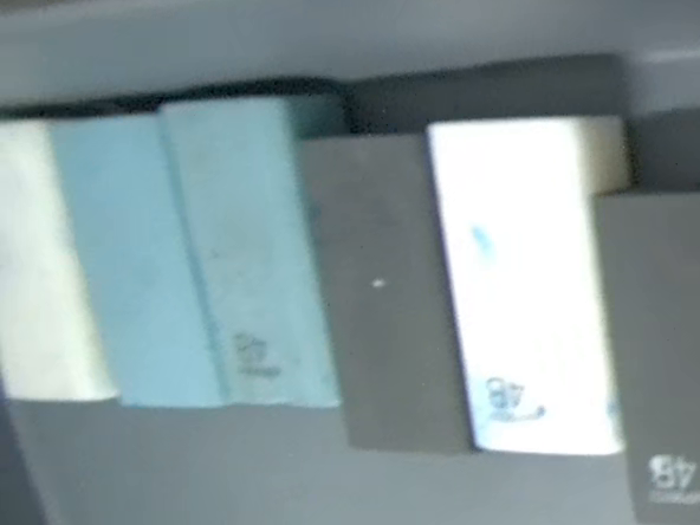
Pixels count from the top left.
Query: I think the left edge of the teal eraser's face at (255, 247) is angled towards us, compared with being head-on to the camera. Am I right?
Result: no
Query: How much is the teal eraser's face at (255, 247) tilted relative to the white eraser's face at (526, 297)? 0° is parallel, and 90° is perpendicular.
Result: 1°
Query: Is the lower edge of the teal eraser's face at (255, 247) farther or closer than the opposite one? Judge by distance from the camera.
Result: farther
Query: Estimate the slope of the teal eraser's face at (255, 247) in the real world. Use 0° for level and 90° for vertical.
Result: 3°
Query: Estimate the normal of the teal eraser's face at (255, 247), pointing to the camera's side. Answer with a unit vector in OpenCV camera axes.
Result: x=-0.79, y=0.22, z=-0.58
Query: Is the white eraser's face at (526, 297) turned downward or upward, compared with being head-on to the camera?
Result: down
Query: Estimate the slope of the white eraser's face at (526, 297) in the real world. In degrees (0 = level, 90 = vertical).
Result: 3°
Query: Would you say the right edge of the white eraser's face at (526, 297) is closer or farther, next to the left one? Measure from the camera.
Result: closer
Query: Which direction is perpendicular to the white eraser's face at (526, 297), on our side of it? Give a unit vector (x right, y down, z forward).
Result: x=-0.79, y=0.21, z=-0.58
